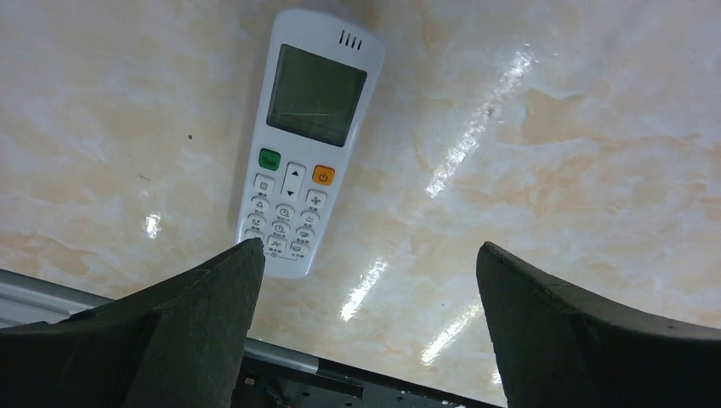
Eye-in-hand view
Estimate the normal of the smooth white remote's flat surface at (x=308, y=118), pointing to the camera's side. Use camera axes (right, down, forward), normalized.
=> [0.00, 0.55, -0.84]
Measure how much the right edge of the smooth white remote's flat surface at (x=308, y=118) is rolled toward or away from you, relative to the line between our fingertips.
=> 1 deg away.
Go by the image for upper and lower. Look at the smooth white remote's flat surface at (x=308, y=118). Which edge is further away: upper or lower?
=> Lower.
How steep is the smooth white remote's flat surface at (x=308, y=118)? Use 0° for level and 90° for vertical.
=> 2 deg.
